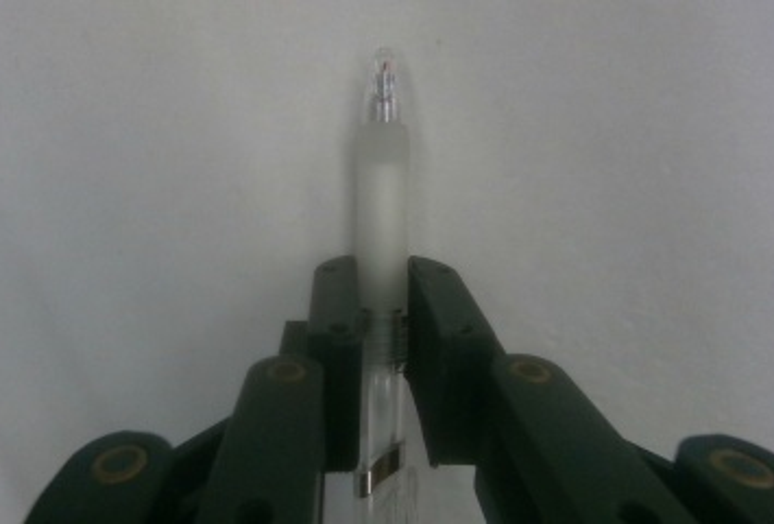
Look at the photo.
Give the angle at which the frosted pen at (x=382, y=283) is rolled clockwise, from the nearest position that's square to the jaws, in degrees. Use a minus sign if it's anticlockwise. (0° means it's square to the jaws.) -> -1
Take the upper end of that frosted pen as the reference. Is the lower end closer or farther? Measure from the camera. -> farther
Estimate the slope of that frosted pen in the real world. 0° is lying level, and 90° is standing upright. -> 3 degrees
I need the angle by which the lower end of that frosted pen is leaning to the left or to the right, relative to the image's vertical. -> 0 degrees
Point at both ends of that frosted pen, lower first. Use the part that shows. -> (x=380, y=523) and (x=383, y=51)
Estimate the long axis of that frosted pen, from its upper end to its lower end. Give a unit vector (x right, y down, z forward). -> (-0.01, 0.99, 0.16)
